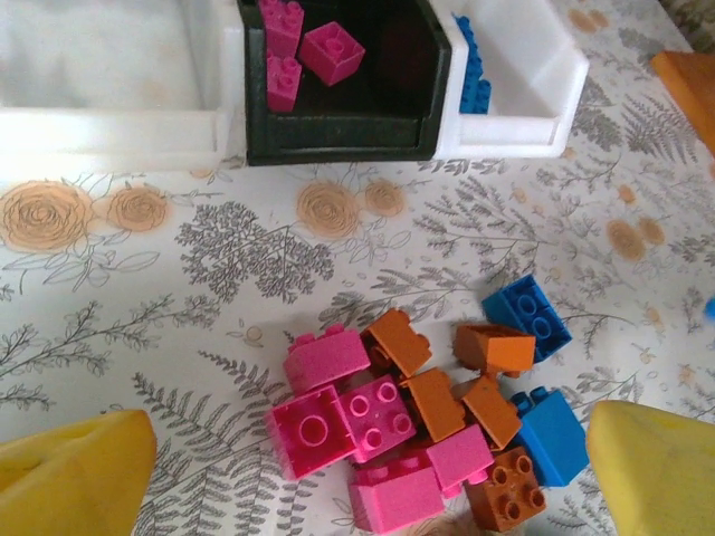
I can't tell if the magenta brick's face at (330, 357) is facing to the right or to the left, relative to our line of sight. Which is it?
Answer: to the right
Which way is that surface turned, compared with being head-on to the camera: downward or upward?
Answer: upward
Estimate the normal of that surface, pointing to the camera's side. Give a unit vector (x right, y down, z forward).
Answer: x=0.33, y=-0.43, z=-0.84
